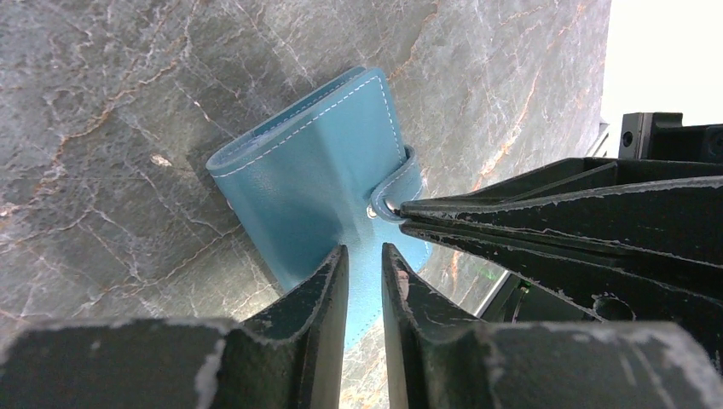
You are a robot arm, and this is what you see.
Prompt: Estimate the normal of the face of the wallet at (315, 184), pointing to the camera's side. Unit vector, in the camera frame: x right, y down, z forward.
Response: (0.64, 0.27, -0.72)

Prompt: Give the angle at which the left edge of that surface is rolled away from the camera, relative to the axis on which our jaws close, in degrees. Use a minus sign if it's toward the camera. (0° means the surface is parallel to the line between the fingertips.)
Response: -41

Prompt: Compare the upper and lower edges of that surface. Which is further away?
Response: Lower.

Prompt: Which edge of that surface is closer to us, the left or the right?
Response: Left.

